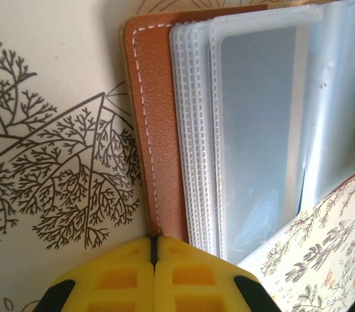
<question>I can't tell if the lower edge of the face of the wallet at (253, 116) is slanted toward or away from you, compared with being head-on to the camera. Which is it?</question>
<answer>away</answer>
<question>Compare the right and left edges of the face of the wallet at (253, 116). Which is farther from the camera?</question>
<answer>right</answer>
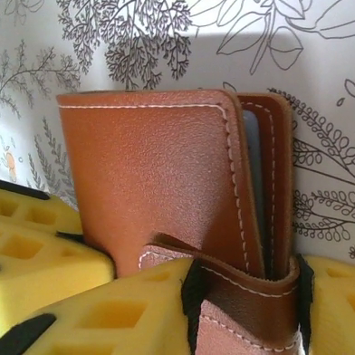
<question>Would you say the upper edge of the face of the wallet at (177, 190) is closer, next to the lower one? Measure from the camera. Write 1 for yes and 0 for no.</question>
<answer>1</answer>
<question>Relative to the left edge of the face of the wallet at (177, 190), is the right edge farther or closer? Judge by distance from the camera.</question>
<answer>closer</answer>
